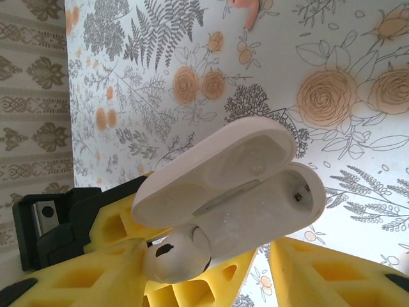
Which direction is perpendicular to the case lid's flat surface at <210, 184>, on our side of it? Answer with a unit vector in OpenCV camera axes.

(0.12, 0.68, -0.72)

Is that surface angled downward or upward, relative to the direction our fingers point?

Down.

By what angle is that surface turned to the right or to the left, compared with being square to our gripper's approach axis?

Right by 7 deg.

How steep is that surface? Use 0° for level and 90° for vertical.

60 deg.

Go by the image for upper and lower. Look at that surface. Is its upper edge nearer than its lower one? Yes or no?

Yes.

